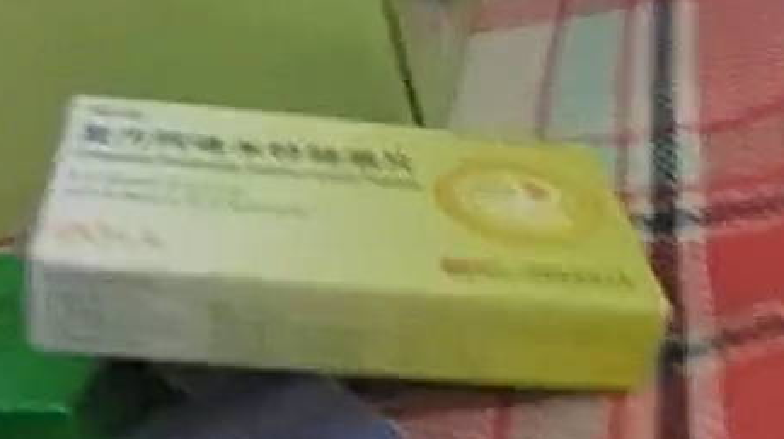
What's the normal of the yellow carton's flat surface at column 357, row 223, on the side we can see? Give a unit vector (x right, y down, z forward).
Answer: [0.20, -0.84, -0.50]
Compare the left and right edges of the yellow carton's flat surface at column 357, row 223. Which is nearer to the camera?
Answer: Left.
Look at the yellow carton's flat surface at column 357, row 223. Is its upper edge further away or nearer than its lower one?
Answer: Further away.
